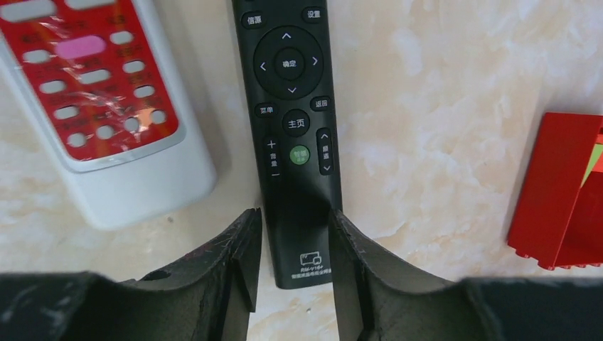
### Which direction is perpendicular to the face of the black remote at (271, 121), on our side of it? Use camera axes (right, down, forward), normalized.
(0.19, 0.23, -0.95)

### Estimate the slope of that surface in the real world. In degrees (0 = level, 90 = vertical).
7 deg

